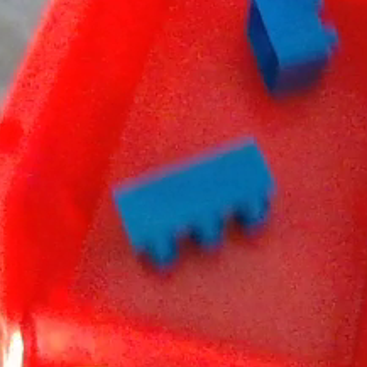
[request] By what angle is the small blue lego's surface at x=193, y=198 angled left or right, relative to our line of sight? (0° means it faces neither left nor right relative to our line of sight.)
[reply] 2° left.
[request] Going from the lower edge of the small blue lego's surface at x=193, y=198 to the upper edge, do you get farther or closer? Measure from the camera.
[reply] Farther.
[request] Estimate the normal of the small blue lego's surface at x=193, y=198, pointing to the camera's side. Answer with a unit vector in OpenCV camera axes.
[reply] (-0.04, -0.28, -0.96)
